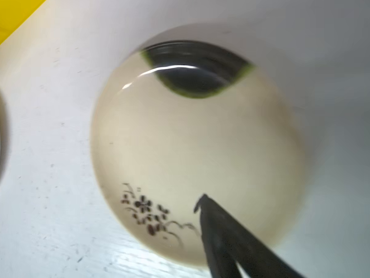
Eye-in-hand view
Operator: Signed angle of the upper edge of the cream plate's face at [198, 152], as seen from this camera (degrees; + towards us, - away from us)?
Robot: 9
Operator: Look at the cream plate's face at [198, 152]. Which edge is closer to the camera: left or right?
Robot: right
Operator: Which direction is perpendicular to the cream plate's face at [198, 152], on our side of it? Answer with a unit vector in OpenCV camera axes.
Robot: [-0.24, 0.10, -0.97]
